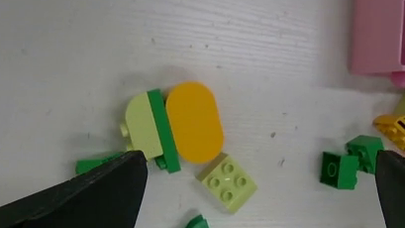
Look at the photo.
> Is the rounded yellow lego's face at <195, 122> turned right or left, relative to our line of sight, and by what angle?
right by 13 degrees
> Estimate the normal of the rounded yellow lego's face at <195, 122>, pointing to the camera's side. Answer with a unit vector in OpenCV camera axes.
[0.25, 0.04, -0.97]
